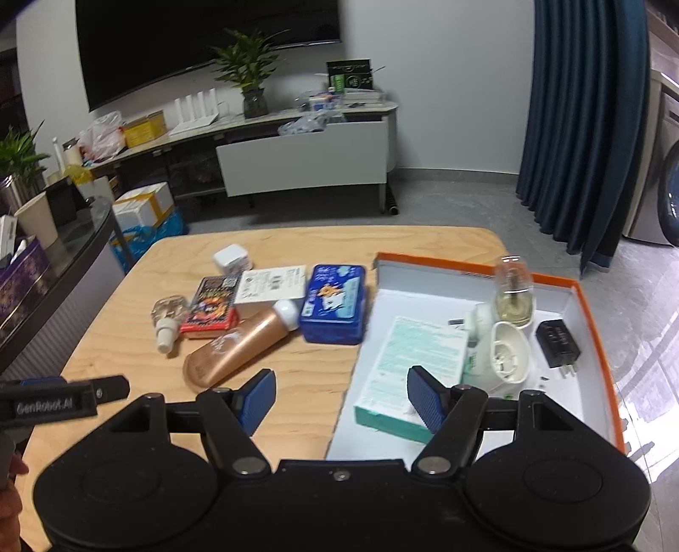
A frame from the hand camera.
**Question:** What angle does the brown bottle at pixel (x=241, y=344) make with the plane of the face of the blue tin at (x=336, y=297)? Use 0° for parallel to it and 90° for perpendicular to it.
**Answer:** 8°

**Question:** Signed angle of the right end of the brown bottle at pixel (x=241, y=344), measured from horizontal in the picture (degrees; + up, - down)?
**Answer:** 33

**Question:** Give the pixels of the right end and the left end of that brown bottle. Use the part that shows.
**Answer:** (x=297, y=307) and (x=186, y=380)

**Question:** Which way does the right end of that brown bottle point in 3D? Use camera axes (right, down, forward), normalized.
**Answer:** (0.80, -0.51, 0.31)

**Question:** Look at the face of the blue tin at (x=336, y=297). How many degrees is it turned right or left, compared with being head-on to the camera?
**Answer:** 7° left

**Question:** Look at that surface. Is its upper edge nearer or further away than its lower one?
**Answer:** further away

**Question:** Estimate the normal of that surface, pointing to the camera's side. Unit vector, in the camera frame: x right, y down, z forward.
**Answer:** (-0.08, -0.78, -0.63)

